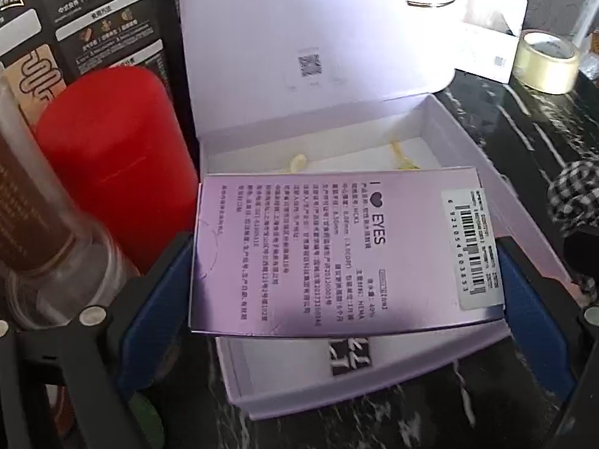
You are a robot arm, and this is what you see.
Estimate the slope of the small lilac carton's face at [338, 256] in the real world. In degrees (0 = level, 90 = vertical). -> 18°.
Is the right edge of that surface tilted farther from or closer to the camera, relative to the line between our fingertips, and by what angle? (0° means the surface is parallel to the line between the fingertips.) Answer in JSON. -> {"direction": "closer", "degrees": 1}
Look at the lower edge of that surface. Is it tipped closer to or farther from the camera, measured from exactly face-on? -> Closer.
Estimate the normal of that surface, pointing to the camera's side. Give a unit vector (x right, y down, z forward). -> (-0.09, -0.30, -0.95)
